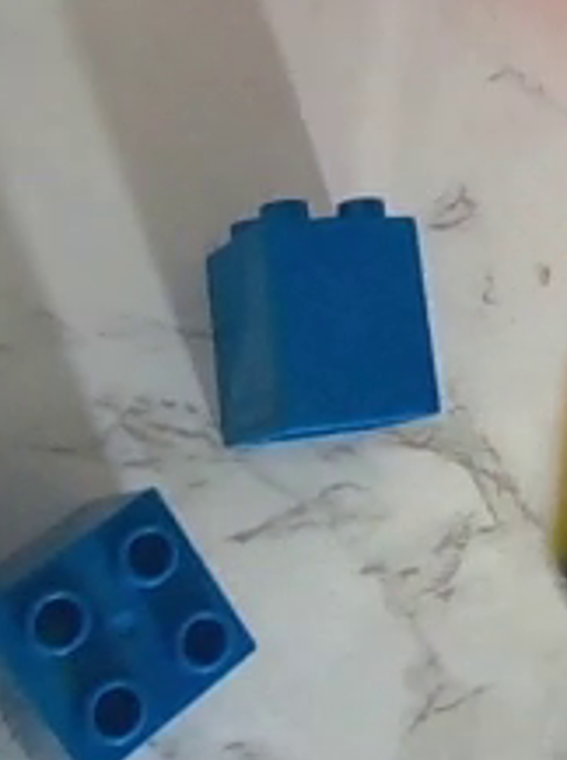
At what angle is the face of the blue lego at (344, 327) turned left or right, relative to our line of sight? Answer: right by 24 deg
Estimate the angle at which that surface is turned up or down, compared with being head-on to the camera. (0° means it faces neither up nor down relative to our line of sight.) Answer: up by 11 deg
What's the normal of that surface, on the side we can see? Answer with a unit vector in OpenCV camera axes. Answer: x=0.36, y=-0.13, z=-0.92
